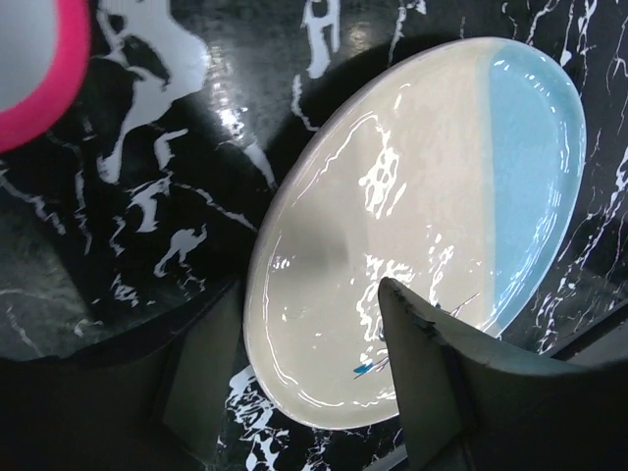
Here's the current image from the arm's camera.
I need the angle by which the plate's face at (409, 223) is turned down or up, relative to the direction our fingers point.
up by 21 degrees

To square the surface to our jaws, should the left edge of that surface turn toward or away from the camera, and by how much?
turn it away from the camera by 28 degrees

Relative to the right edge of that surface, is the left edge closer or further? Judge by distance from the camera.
closer

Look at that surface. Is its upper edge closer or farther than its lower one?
closer

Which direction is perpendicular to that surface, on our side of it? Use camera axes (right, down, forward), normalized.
x=0.46, y=0.42, z=-0.78

